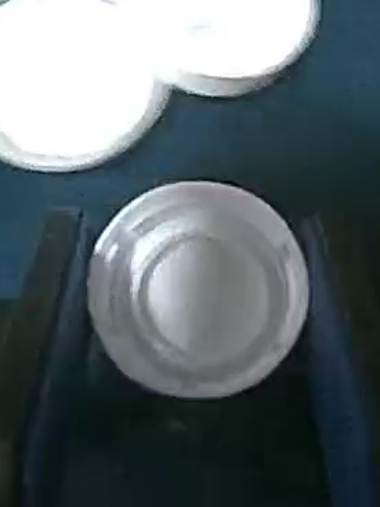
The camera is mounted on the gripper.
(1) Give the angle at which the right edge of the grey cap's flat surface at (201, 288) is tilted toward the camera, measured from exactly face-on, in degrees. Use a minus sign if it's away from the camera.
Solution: 6
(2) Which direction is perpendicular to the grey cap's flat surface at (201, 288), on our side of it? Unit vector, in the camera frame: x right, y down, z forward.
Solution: (-0.12, -0.01, -0.99)
